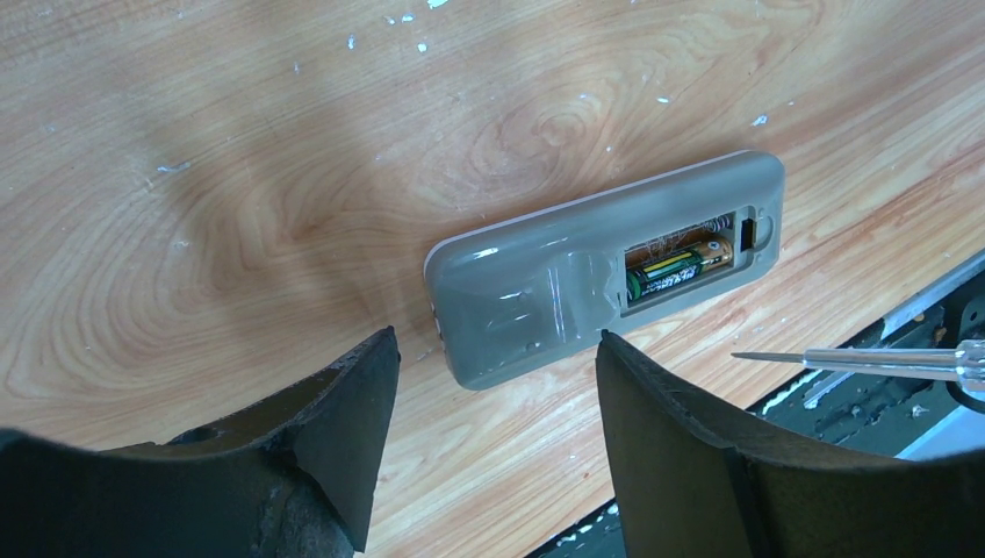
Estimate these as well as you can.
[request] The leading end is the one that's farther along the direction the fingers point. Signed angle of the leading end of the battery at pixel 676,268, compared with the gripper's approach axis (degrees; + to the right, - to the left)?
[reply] 64
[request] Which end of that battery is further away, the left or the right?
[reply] right
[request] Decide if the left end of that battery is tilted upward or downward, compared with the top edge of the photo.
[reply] down
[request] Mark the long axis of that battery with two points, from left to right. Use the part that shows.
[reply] 623,288 and 731,247
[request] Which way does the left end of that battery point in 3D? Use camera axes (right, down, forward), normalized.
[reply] x=-0.91, y=0.31, z=-0.28
